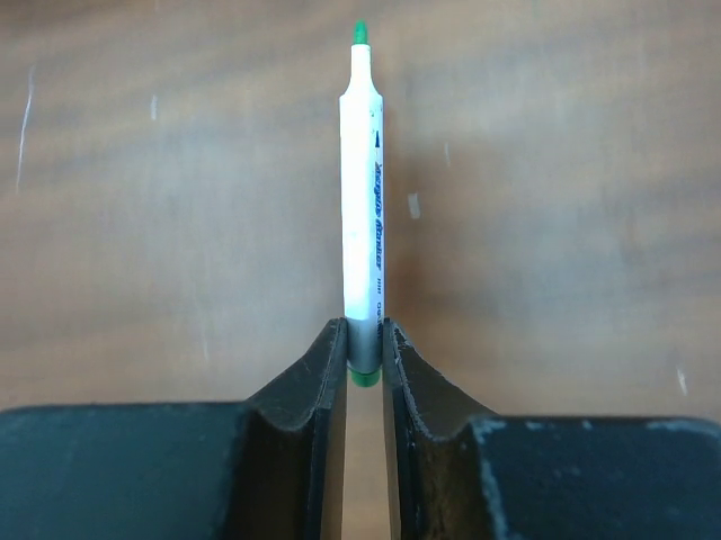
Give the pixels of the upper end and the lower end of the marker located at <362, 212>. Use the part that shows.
<358, 20> and <366, 385>
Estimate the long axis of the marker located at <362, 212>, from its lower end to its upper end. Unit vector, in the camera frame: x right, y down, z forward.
(-0.02, -0.99, -0.16)
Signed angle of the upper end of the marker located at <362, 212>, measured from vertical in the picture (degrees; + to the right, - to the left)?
-1
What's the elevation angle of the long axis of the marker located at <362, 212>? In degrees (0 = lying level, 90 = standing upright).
4°
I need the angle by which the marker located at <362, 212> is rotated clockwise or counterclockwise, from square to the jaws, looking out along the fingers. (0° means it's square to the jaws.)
1° CCW
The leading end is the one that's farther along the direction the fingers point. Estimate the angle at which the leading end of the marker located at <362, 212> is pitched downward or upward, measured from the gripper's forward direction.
50° up
